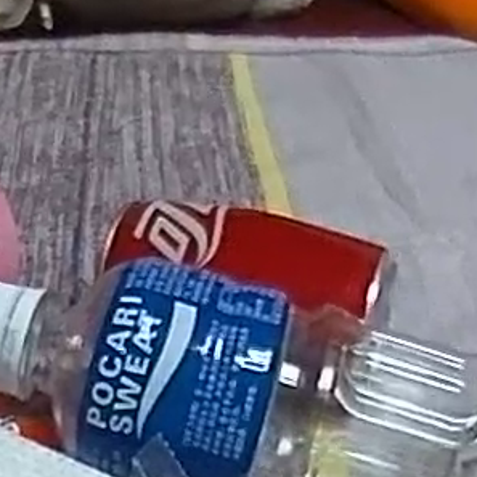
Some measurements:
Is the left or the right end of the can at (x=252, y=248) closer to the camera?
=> The right end.
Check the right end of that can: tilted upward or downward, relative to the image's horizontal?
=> Downward.
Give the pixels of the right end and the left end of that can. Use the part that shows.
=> (x=390, y=285) and (x=112, y=215)
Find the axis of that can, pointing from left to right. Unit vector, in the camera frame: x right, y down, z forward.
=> x=0.94, y=0.24, z=-0.26
